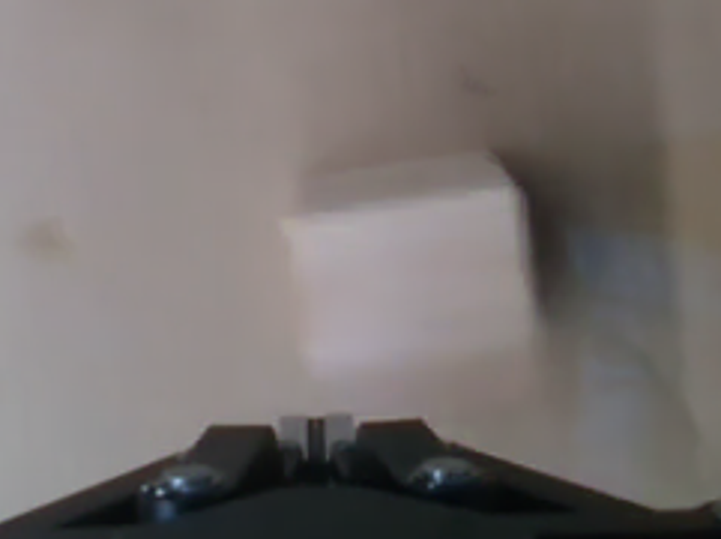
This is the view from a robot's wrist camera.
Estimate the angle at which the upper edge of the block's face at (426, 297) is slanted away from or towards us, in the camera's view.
Towards by 17°.
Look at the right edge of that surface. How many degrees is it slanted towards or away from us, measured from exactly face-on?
Away by 4°.
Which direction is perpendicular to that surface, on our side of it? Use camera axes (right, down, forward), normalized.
x=0.02, y=0.27, z=-0.96
